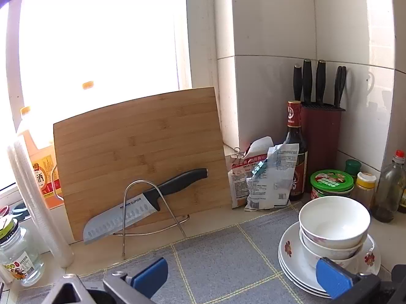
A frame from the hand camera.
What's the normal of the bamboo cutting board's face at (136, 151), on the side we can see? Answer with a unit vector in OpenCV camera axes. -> (0.16, -0.07, -0.99)
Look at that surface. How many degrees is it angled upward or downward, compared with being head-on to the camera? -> 4 deg upward
